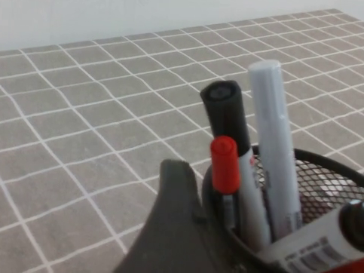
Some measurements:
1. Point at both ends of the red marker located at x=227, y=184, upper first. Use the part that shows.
x=223, y=135 and x=231, y=235
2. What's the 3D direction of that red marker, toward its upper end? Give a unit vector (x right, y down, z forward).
(-0.10, -0.66, -0.75)
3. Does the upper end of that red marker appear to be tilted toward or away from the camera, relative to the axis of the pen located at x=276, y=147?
toward the camera
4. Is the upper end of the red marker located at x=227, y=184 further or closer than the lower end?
closer
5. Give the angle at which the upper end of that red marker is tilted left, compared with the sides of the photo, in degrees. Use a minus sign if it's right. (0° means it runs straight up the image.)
5
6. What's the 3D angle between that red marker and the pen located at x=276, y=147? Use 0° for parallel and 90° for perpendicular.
27°
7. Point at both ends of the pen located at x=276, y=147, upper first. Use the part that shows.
x=263, y=60 and x=290, y=239
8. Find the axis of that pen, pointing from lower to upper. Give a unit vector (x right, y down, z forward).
(-0.18, -0.91, -0.36)
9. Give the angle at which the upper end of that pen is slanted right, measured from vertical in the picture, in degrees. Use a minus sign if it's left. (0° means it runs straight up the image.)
-9
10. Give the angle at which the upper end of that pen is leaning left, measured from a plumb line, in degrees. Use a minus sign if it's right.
24
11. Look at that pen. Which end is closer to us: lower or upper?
the upper end
